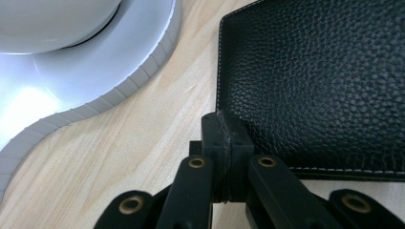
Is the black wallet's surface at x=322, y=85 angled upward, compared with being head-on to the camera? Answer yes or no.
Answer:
Yes
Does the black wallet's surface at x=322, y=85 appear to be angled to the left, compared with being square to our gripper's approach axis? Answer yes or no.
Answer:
Yes
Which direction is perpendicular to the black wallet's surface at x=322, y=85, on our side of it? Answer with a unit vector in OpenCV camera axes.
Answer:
[-0.53, -0.24, -0.81]
